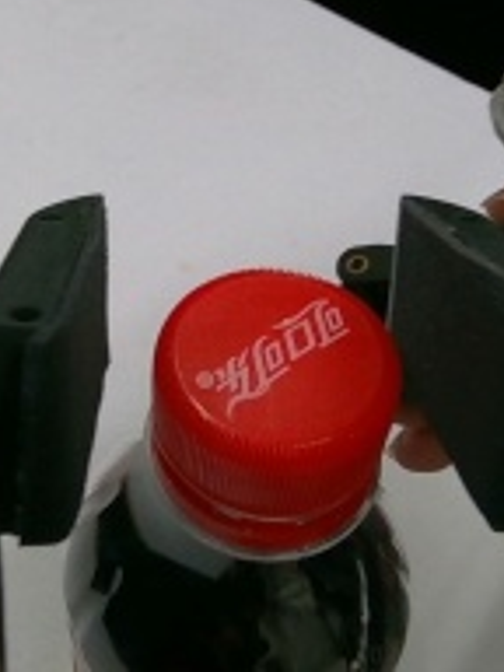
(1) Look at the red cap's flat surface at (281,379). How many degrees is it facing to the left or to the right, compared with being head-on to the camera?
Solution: 9° right
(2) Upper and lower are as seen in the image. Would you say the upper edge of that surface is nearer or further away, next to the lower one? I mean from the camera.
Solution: further away
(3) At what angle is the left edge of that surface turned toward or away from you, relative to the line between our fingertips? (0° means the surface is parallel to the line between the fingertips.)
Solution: 3° toward
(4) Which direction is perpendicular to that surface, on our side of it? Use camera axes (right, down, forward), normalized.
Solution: [0.10, -0.58, -0.81]
